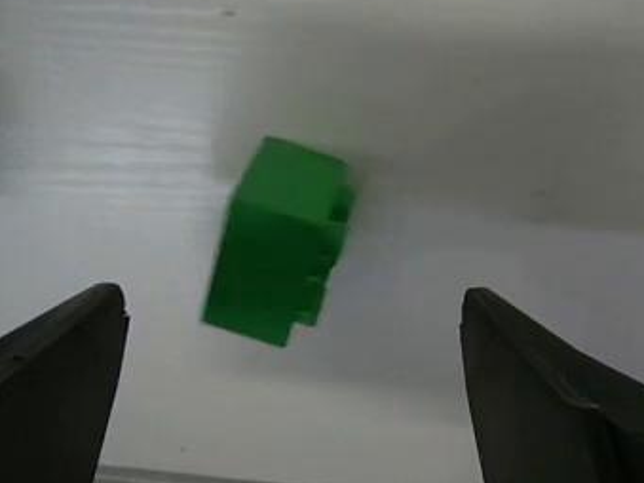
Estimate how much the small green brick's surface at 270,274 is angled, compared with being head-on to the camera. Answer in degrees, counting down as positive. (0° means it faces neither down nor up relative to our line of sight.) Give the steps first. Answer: Normal (right, down, forward): (-0.12, 0.45, -0.88)
Result: 30
